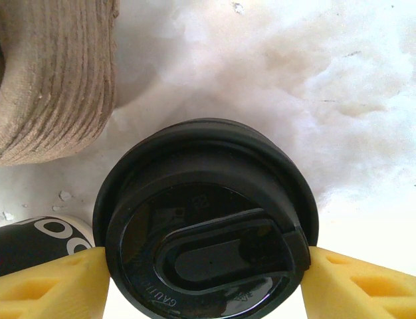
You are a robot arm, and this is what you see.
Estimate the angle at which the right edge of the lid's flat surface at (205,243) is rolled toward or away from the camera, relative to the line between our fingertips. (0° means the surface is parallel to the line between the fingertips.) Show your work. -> Normal (right, down, forward): x=-0.03, y=0.28, z=-0.96
Line between the fingertips: x=1.00, y=0.00, z=0.02
Result: 3° toward
